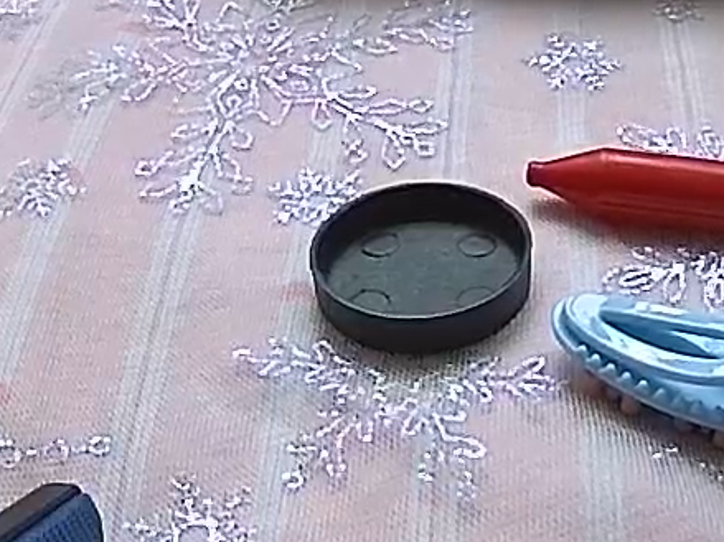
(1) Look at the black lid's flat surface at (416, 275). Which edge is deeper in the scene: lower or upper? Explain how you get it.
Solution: Normal (right, down, forward): [-0.07, -0.74, -0.67]
Result: the upper edge
